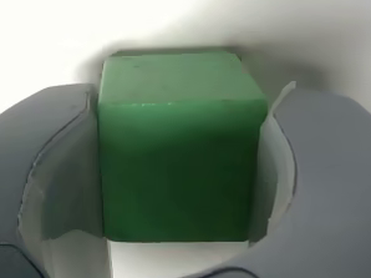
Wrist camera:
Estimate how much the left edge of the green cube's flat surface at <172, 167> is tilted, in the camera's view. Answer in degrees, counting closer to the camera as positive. 3
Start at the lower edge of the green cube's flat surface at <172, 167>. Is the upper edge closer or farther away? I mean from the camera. Closer
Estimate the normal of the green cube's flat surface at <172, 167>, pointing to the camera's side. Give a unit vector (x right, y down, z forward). [0.07, 0.39, -0.92]
